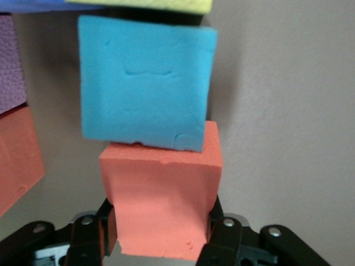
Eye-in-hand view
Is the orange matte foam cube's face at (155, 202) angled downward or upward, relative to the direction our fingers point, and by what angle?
Downward by 16°.
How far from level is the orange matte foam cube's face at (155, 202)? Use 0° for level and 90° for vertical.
2°.
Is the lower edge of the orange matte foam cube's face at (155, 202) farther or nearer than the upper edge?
Farther.
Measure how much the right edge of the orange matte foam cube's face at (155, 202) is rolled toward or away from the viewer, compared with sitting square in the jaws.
Toward the viewer by 3°.
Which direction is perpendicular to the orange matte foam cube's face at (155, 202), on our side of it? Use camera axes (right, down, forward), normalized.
(-0.06, 0.43, -0.90)
